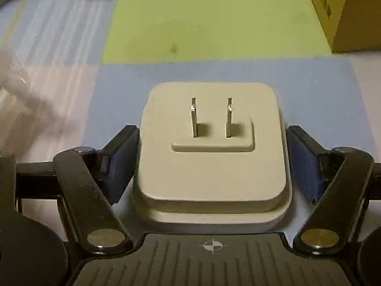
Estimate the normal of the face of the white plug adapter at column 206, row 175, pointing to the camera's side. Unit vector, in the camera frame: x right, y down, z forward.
x=-0.05, y=-0.51, z=-0.86

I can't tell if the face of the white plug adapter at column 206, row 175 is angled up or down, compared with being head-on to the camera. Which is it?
up

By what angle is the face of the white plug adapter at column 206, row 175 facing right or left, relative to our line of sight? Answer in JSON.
{"direction": "left", "degrees": 1}

